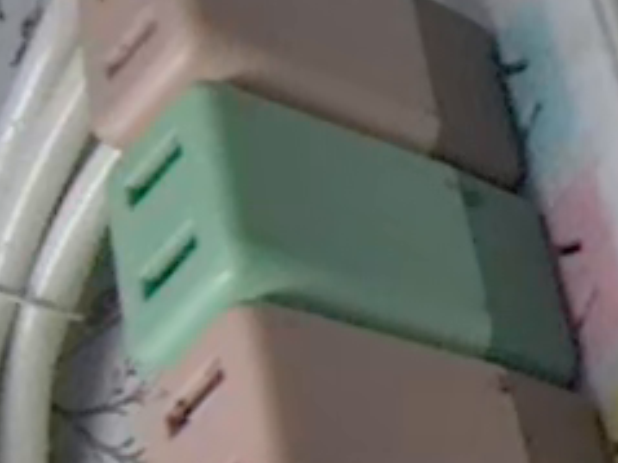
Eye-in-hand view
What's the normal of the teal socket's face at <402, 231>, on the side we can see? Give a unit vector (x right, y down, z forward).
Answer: [0.49, -0.65, -0.58]
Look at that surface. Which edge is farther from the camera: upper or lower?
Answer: The upper edge.
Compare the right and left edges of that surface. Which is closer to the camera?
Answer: The left edge.
